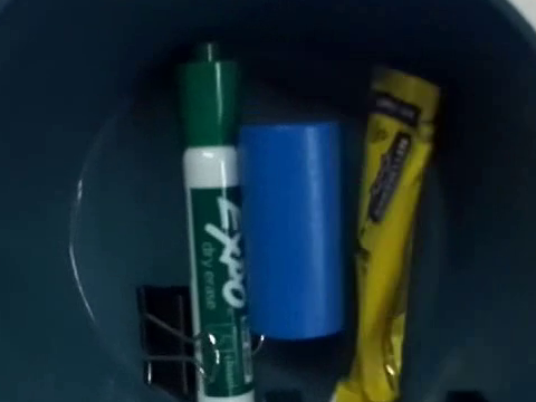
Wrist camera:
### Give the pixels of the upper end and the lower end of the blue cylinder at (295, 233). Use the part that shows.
(292, 121) and (298, 341)

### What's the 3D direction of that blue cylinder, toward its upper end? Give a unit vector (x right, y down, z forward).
x=-0.04, y=-0.99, z=-0.14

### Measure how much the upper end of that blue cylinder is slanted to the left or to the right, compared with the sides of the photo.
to the left by 2 degrees

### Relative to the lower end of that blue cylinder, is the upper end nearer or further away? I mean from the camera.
nearer

